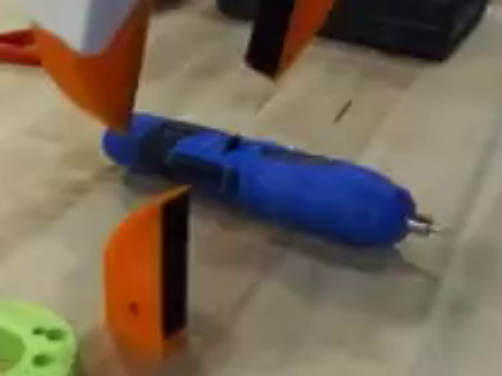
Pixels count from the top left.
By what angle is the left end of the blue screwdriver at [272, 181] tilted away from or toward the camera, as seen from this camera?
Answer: 25° away from the camera
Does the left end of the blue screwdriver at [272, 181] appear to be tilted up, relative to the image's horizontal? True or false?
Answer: True
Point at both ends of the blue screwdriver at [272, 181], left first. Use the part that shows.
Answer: [105, 129] and [438, 232]
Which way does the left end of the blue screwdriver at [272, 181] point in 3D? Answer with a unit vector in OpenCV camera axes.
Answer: [-0.86, -0.27, 0.43]
